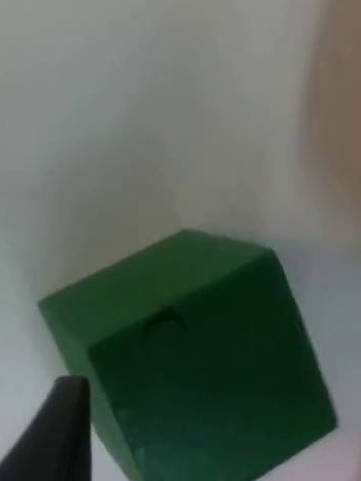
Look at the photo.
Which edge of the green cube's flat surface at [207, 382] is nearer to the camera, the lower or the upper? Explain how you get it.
Normal (right, down, forward): x=0.40, y=0.07, z=-0.91
Result: upper
